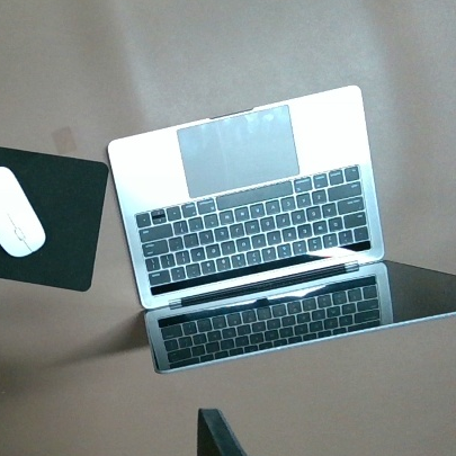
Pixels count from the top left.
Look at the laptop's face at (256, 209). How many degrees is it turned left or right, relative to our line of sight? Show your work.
Normal (right, down, forward): (0.25, 0.06, -0.97)
Result: Right by 18°.
